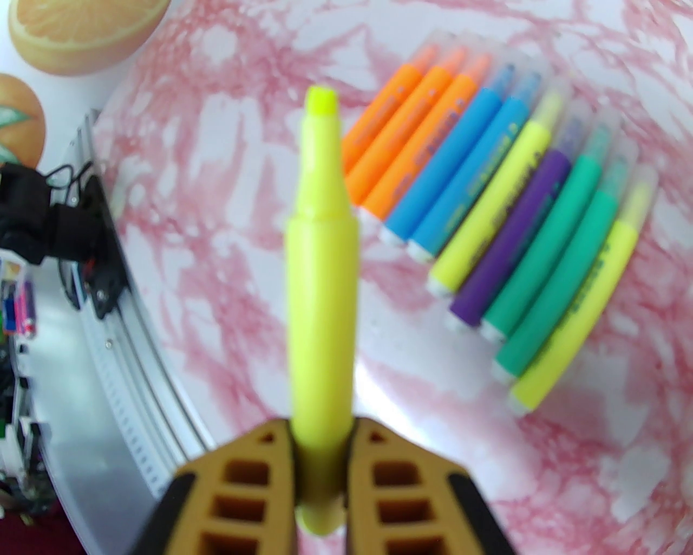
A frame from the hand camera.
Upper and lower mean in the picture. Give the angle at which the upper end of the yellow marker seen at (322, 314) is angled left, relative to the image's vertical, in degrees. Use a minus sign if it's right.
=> 0
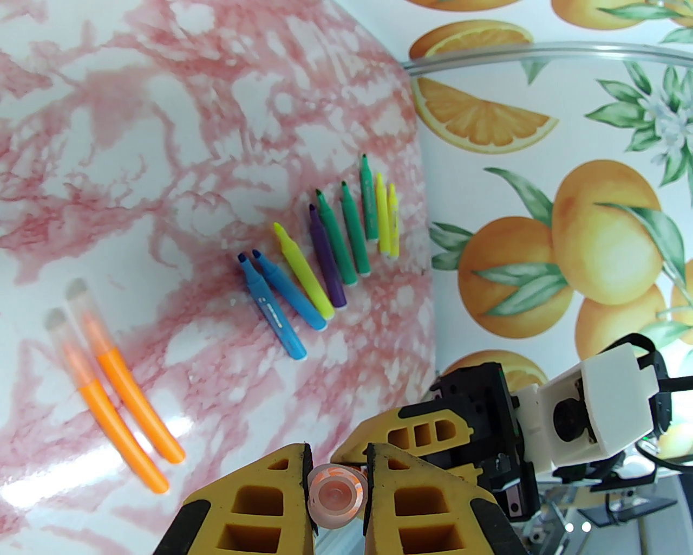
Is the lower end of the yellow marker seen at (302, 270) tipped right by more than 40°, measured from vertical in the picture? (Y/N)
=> N
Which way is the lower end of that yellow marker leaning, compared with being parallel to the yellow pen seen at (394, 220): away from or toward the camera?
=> Away
